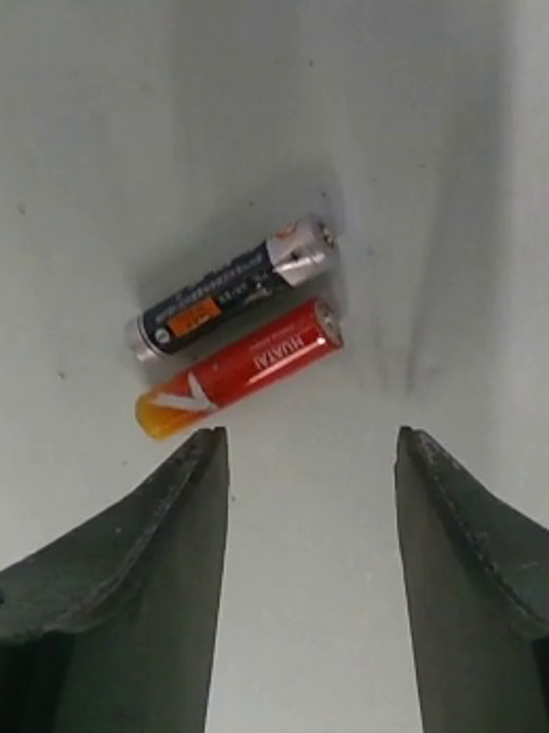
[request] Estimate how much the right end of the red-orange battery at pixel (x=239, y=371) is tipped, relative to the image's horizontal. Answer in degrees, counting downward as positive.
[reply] -28
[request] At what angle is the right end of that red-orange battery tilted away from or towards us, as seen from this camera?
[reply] Towards us by 28 degrees.
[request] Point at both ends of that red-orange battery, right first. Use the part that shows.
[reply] (x=337, y=319) and (x=139, y=424)
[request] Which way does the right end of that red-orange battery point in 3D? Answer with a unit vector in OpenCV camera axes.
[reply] [0.80, -0.42, -0.43]
